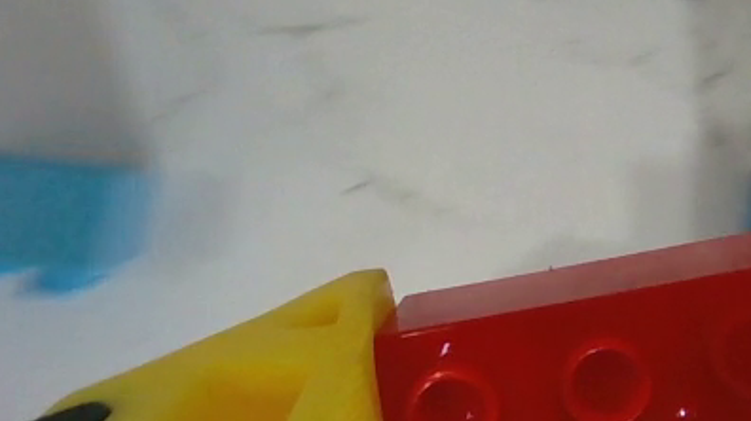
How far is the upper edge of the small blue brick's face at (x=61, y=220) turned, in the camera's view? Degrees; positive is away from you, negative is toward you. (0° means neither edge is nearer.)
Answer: -3
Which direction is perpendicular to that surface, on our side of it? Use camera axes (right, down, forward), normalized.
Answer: [0.09, 0.05, -0.99]
